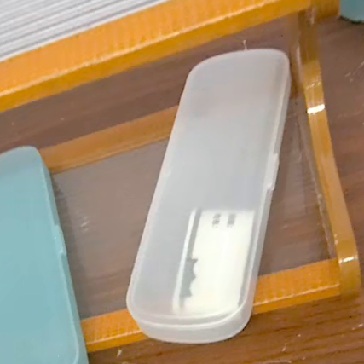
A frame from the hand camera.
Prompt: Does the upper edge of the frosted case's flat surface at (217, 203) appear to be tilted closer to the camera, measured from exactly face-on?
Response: no

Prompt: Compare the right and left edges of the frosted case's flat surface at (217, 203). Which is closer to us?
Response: right

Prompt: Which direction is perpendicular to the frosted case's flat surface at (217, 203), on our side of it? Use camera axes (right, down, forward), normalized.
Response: x=-0.29, y=-0.70, z=-0.65

